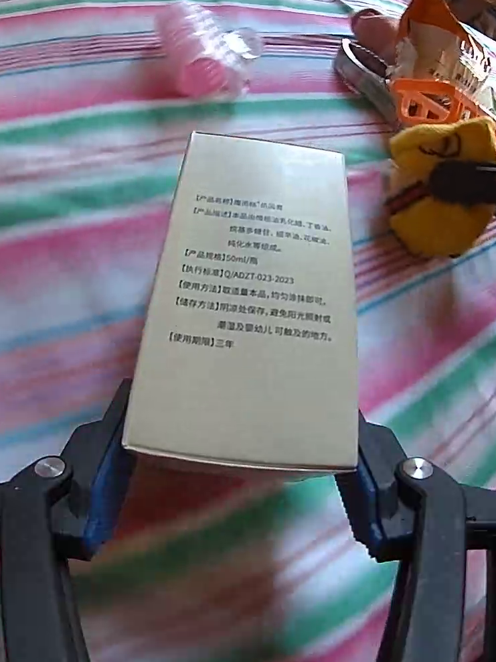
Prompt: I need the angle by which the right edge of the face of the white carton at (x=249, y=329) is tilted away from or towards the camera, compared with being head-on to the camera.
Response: 9 degrees away from the camera.

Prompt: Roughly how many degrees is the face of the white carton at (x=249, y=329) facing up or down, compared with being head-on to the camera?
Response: 22 degrees up.

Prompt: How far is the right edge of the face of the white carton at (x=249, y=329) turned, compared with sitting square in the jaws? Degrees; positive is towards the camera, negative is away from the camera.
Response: -6

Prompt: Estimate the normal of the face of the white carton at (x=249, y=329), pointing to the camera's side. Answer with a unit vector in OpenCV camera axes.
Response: [0.15, -0.36, -0.92]

